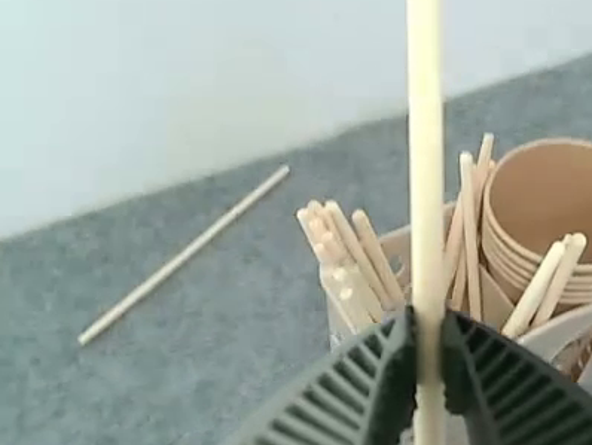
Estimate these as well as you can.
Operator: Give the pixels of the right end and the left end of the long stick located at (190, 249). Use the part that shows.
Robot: (289, 167) and (80, 343)
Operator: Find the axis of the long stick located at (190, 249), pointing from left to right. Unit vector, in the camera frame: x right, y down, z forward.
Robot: (0.61, -0.60, 0.52)
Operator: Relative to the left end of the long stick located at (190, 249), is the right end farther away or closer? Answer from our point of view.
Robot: farther away
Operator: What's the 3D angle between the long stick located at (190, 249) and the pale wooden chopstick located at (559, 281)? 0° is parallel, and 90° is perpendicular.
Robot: 80°
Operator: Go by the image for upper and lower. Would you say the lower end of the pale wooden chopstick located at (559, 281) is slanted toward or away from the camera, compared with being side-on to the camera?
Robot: away from the camera
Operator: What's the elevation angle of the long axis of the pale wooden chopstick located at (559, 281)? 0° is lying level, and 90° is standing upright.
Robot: 79°
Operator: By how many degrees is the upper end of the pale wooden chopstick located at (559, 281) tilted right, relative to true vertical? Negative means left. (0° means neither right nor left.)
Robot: 5
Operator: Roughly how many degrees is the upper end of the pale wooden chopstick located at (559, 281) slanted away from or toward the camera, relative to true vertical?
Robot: 10° away from the camera
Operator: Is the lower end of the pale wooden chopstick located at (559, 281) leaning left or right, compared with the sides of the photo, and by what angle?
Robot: 25° left
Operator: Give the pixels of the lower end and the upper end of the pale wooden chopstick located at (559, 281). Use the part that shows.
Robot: (536, 328) and (581, 234)
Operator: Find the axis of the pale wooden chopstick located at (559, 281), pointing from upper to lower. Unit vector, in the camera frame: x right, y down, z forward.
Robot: (-0.10, 0.76, 0.64)
